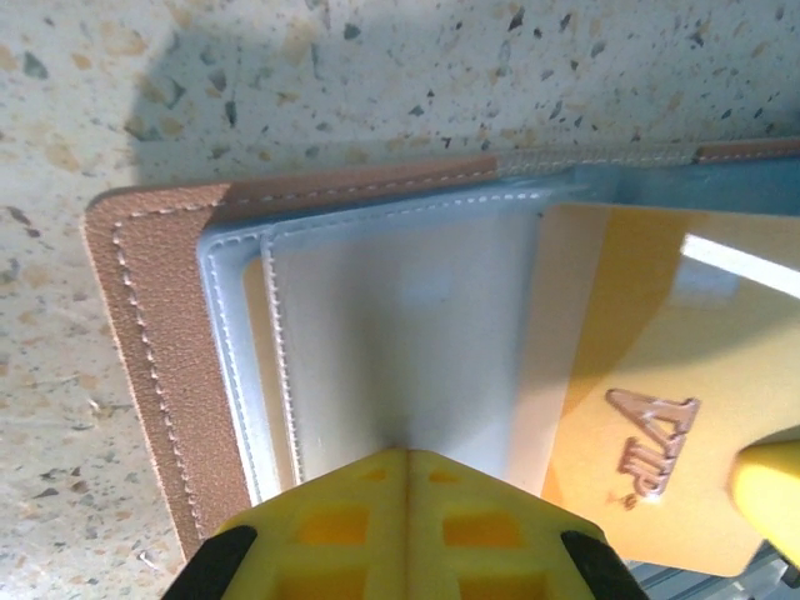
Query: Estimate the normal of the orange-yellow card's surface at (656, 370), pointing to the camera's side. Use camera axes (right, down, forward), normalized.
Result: [-0.31, 0.45, -0.84]
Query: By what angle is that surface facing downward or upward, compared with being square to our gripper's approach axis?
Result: 1 deg down.
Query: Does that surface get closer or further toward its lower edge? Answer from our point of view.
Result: Further.
